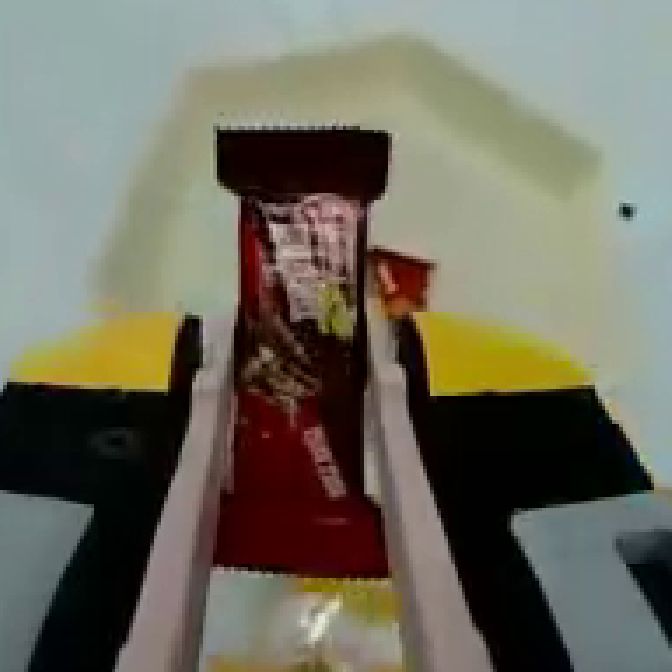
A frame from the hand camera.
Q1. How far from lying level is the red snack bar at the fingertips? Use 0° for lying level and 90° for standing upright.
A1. 15 degrees.

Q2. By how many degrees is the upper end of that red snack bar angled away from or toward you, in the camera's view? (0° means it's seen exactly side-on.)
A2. 5 degrees away.

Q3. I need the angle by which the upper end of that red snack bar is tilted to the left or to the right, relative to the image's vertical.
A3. 2 degrees right.

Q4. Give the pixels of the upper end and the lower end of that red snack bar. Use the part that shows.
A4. (307,130) and (294,576)

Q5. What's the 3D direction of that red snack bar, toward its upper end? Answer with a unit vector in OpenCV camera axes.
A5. x=0.01, y=-0.99, z=0.11

